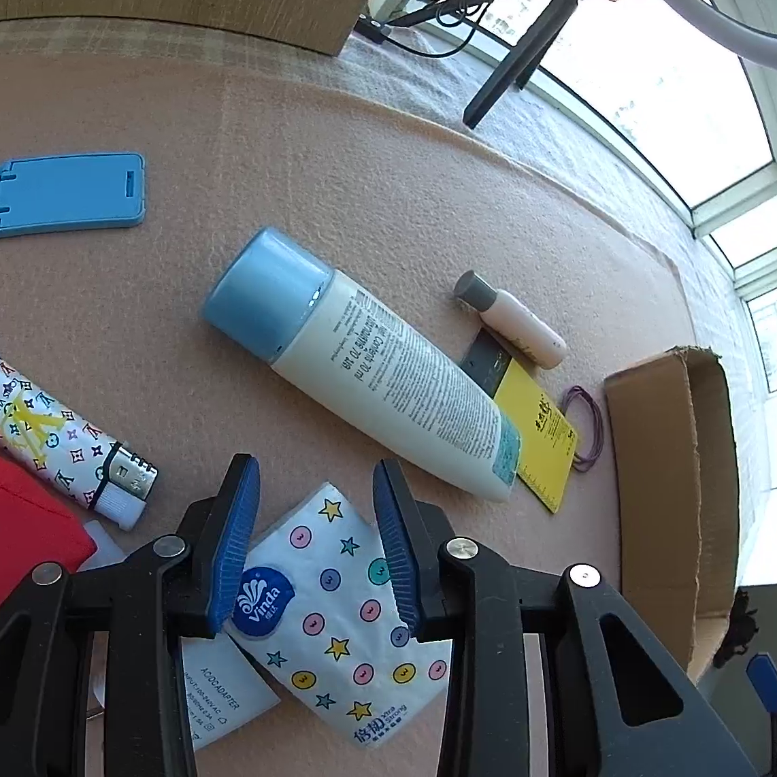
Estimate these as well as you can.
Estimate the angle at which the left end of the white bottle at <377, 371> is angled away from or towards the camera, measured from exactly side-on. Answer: 24° towards
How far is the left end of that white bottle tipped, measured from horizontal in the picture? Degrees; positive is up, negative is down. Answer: 39
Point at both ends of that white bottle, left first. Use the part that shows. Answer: <234, 259> and <517, 485>
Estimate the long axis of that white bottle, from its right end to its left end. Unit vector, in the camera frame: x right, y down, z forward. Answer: [-0.73, -0.57, -0.37]
